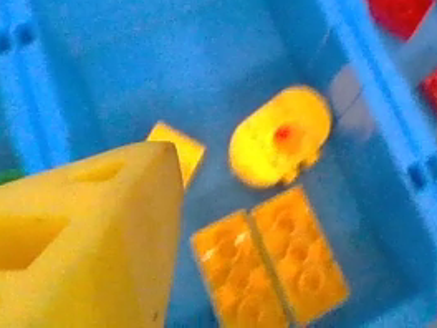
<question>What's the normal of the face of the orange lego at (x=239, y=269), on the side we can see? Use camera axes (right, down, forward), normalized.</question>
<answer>(-0.02, -0.16, -0.99)</answer>
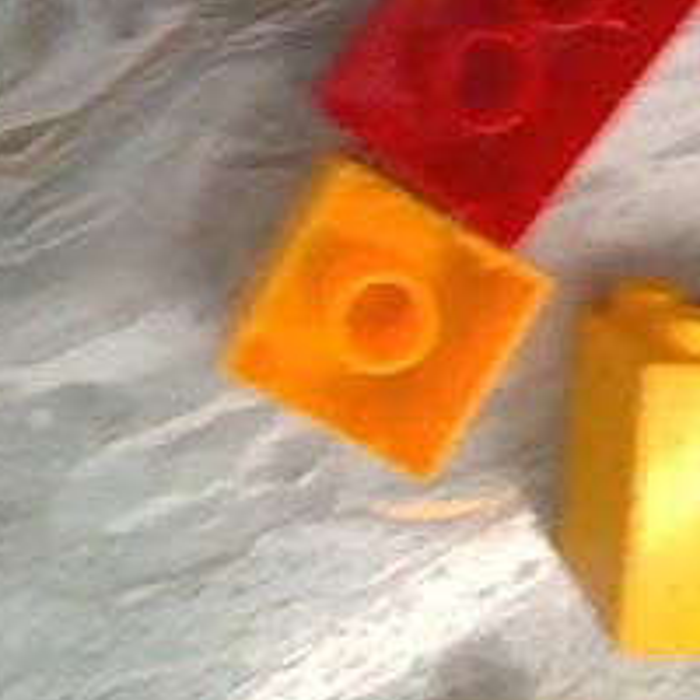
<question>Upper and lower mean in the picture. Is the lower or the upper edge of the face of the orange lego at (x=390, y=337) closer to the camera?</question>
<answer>The upper edge.</answer>
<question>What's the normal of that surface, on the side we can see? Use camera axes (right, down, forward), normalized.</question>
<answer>(0.10, 0.23, -0.97)</answer>
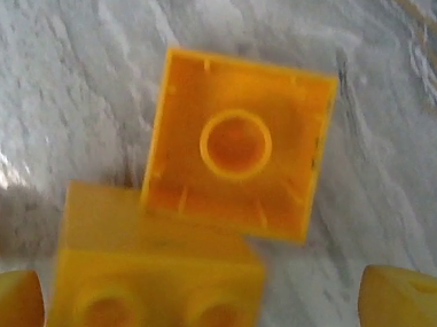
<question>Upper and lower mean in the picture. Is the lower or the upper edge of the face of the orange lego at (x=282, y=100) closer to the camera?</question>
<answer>The upper edge.</answer>
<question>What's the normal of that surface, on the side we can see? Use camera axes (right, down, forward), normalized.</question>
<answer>(-0.02, 0.31, -0.95)</answer>
